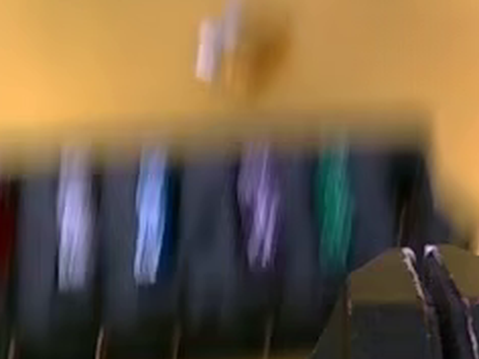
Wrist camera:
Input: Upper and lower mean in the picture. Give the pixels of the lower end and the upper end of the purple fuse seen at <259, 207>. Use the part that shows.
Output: <262, 269> and <256, 146>
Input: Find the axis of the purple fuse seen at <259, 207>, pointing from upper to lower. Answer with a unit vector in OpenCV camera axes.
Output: x=0.03, y=0.92, z=-0.40
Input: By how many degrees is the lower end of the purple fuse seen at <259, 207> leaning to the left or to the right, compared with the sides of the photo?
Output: To the right by 3°
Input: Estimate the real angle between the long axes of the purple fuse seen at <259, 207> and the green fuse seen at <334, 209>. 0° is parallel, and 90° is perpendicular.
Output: 3°
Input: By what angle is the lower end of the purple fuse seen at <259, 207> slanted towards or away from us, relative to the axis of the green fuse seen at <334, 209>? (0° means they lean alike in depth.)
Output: 0°
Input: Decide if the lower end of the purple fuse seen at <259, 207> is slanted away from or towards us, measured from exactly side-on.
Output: Towards us
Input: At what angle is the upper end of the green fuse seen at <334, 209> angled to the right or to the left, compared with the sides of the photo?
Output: To the left by 2°
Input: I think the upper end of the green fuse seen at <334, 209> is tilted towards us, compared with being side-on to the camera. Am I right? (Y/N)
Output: N
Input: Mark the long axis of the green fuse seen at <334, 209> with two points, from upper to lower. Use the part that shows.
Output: <332, 149> and <336, 270>
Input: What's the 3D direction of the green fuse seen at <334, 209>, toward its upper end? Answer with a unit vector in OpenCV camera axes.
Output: x=0.01, y=-0.92, z=0.40
